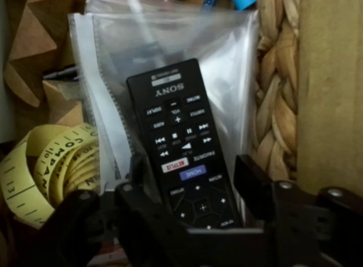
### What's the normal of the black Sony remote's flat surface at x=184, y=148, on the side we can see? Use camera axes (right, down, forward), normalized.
x=0.32, y=0.03, z=-0.95

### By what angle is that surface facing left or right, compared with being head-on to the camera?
19° right.

